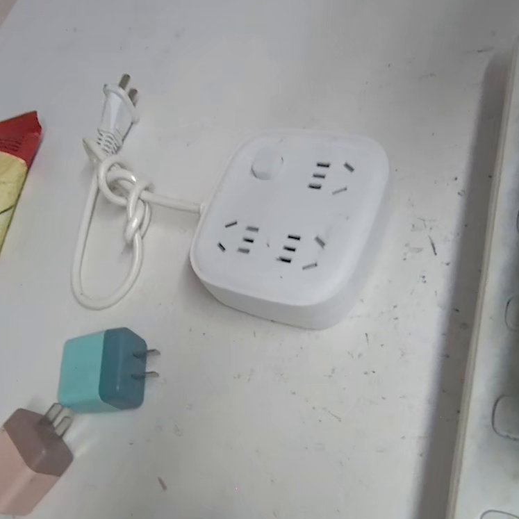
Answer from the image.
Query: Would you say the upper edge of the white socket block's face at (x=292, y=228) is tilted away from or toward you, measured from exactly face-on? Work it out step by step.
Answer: Normal (right, down, forward): (-0.33, -0.51, -0.79)
Result: Away from me.
